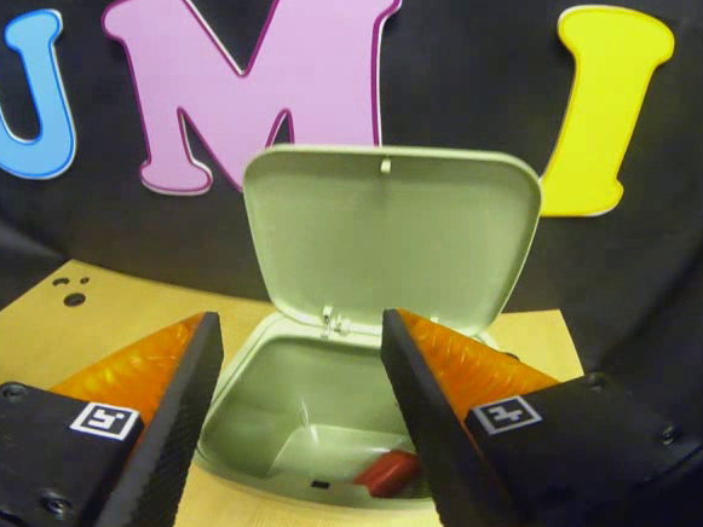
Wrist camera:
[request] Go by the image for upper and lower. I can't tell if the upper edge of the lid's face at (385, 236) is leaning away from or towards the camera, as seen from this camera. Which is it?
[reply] towards
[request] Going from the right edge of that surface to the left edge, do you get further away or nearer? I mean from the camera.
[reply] further away
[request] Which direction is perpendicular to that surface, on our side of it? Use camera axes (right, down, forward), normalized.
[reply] [-0.21, 0.70, -0.68]
